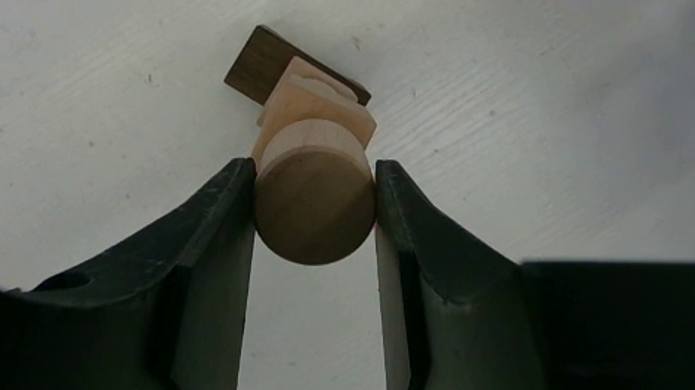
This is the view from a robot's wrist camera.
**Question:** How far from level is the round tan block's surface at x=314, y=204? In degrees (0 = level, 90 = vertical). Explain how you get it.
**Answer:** Normal (right, down, forward): [0.04, 0.38, -0.92]
Up: [0.11, 0.28, -0.95]
Result: 7 deg

